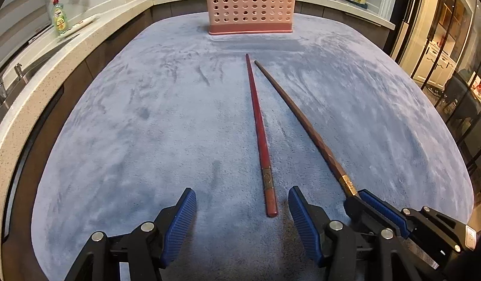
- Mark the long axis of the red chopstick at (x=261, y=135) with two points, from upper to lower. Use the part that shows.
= (x=246, y=53) and (x=272, y=217)
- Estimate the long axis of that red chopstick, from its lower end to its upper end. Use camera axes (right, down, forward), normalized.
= [-0.05, -0.78, 0.62]
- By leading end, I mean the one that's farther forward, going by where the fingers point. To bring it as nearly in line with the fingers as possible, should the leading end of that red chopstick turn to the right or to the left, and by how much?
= turn it to the right by 4 degrees
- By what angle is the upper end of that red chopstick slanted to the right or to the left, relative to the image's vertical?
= to the left by 9 degrees
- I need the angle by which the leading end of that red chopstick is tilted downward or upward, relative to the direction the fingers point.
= upward by 37 degrees
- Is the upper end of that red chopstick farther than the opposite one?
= yep
